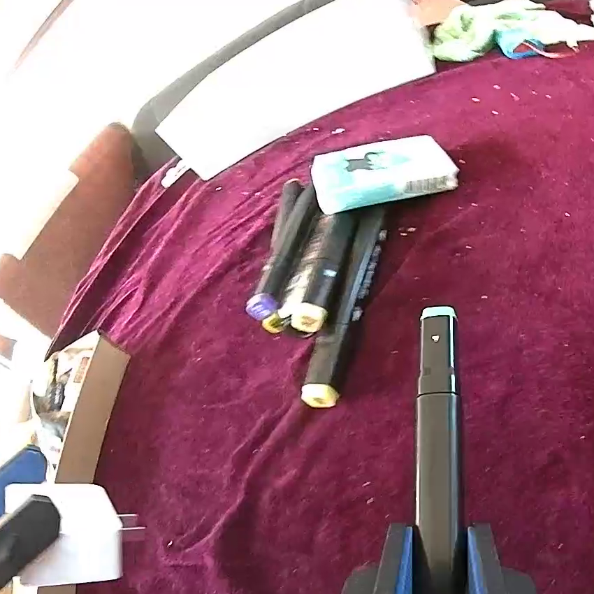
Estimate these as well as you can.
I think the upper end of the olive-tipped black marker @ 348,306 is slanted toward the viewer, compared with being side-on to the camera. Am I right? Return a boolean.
False
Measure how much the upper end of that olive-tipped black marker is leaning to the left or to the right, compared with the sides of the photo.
17° right
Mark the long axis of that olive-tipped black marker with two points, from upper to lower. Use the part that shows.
382,205 and 318,408
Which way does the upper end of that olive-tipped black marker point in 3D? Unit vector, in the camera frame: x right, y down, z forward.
x=0.29, y=-0.80, z=0.53
